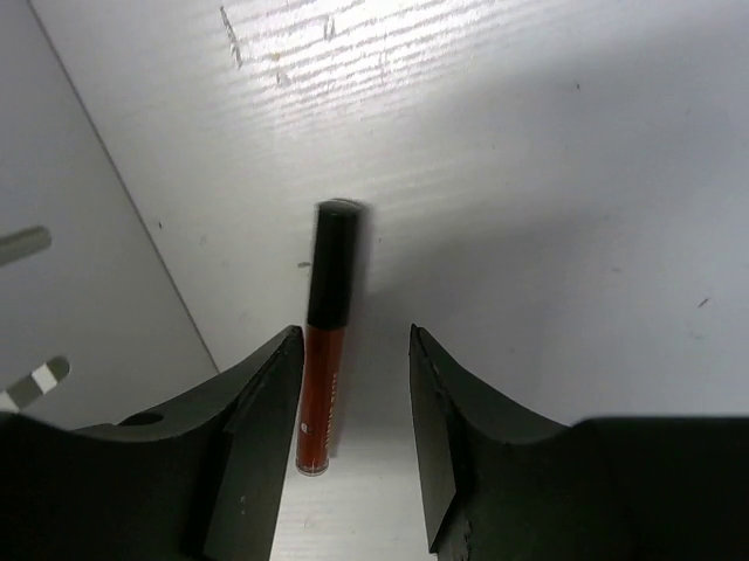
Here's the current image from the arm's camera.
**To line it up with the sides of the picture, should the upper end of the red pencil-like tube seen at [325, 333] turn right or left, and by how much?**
turn it 6 deg left

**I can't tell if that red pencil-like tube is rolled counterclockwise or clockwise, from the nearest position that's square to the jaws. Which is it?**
clockwise

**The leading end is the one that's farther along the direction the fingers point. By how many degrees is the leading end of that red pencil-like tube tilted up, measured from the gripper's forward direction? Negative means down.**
64

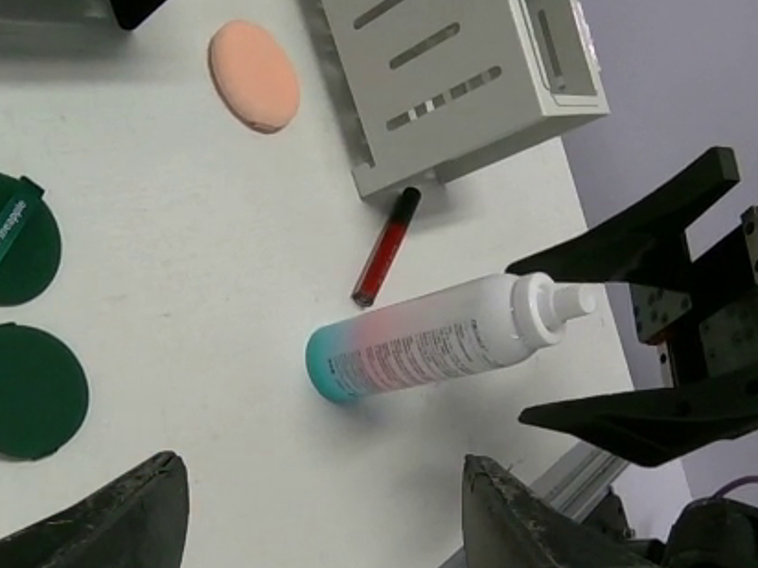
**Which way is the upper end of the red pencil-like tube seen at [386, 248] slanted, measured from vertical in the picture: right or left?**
right

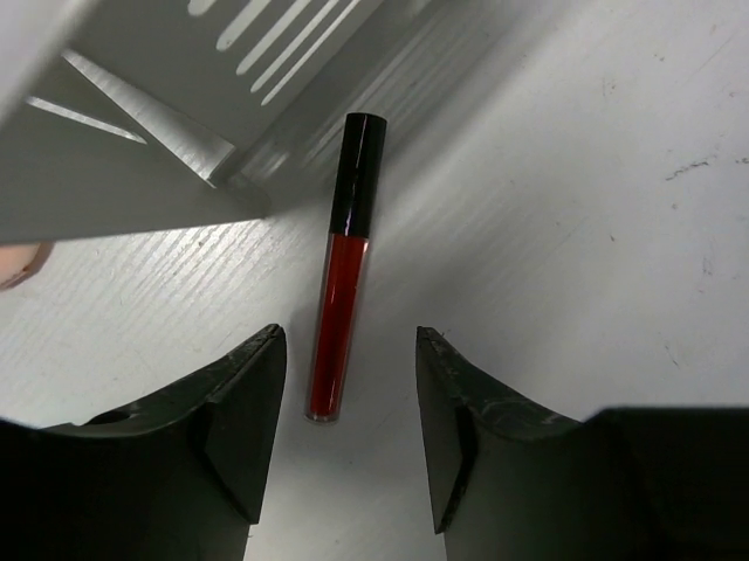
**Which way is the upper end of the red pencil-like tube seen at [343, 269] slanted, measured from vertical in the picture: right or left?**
right

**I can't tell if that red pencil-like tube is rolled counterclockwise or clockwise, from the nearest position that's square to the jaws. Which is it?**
clockwise

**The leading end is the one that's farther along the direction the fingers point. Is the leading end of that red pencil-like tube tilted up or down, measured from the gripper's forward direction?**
up

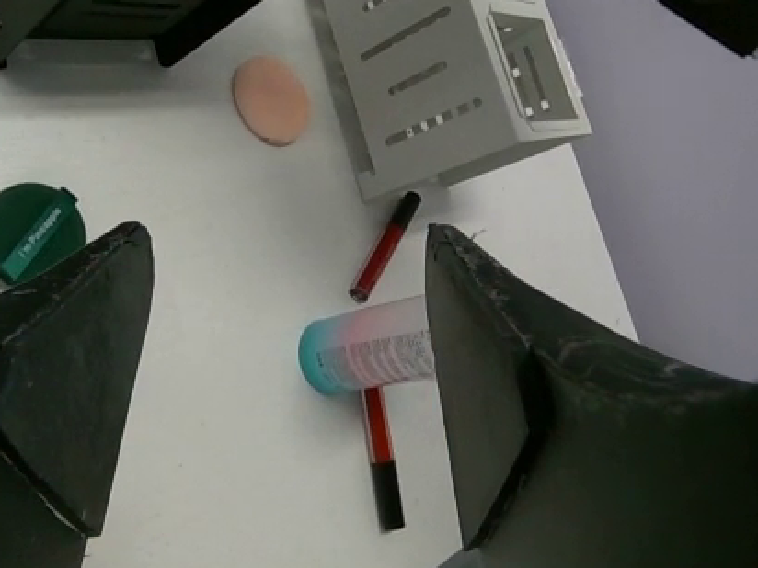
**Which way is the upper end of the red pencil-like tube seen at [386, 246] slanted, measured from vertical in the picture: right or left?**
right

